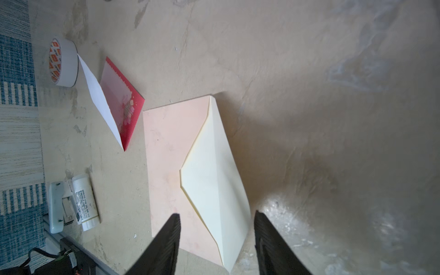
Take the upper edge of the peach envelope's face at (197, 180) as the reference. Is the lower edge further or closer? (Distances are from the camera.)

Further.

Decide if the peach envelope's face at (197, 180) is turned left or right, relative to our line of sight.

Left.

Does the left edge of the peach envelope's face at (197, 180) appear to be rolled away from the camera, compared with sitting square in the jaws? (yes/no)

Yes.

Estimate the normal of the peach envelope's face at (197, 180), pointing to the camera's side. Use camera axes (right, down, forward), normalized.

(-0.50, 0.07, -0.86)

